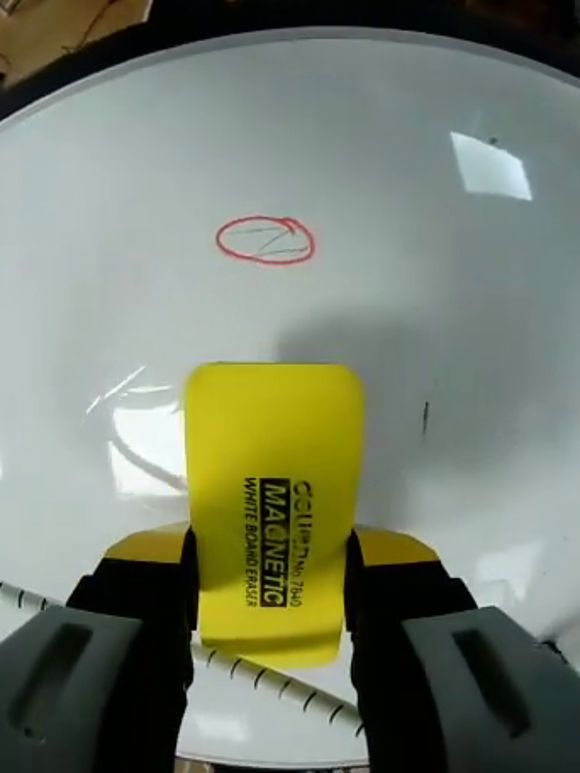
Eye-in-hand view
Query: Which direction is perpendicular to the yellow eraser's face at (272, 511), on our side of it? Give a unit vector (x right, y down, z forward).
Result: x=0.02, y=0.06, z=-1.00
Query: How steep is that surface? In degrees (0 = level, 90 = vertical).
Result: 4 deg
